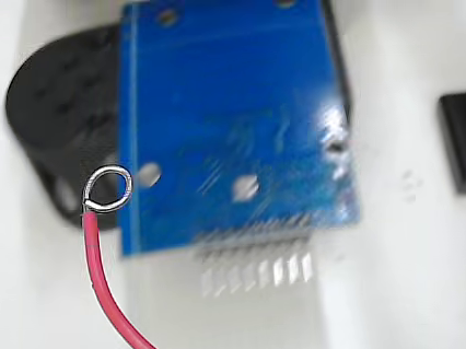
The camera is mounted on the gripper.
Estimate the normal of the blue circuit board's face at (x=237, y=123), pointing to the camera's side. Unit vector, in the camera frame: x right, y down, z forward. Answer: (-0.09, -0.50, -0.86)
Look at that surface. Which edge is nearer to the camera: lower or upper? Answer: Lower
